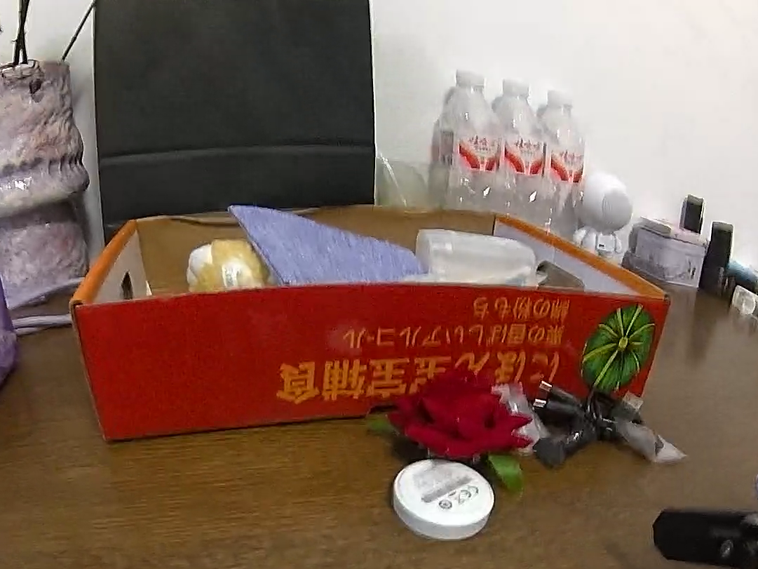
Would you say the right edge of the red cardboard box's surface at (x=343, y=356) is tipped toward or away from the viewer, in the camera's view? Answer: away
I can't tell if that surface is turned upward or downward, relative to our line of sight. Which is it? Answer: down
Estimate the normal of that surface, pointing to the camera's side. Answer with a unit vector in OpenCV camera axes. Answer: (0.30, 0.34, -0.89)
